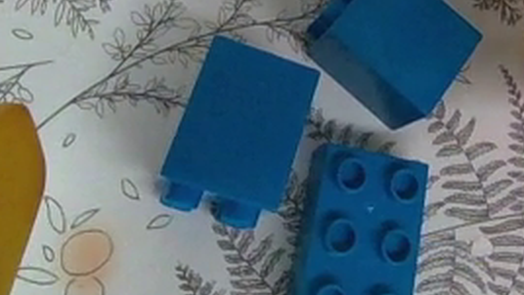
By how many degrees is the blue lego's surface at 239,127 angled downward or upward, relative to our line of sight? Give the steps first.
Normal (right, down, forward): (0.16, -0.11, -0.98)
Result: Upward by 8°.
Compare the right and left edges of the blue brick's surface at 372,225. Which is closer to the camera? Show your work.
Normal (right, down, forward): (0.17, -0.12, -0.98)
Result: The left edge.
